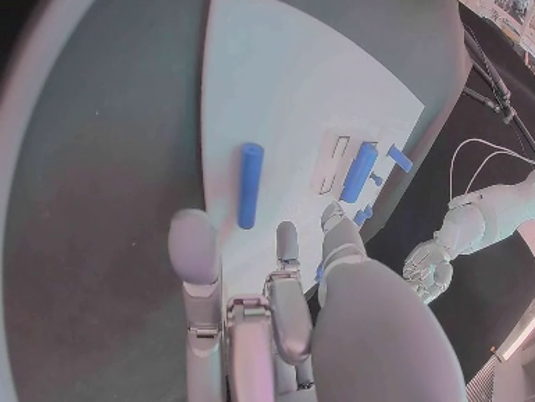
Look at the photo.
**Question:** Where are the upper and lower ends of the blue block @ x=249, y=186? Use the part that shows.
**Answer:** x=253, y=143 and x=246, y=228

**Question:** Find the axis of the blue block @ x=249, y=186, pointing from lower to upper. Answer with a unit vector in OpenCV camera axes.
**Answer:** (0.14, -0.81, -0.57)

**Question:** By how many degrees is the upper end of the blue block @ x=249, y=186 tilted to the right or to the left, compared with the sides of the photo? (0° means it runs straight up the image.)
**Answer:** Right by 5°

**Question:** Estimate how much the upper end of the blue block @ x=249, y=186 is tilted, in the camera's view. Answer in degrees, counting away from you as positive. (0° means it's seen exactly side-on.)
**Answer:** -33

